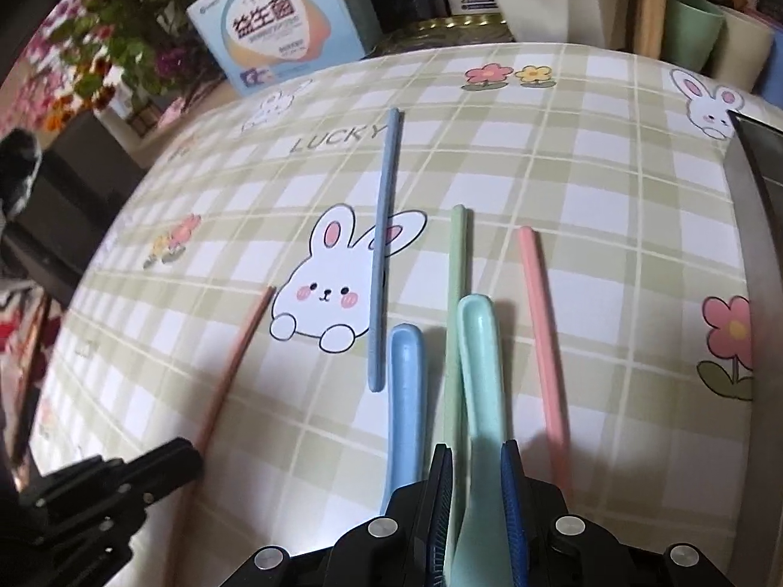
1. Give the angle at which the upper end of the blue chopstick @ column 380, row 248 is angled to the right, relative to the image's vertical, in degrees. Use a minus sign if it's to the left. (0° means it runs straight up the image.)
4
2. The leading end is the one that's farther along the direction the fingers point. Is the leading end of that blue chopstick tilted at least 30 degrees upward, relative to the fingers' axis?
yep
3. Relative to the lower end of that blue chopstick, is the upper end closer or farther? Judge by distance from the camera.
farther
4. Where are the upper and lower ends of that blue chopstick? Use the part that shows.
column 397, row 107 and column 375, row 392
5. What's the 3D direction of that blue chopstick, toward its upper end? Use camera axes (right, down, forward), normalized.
[0.02, -0.83, 0.55]
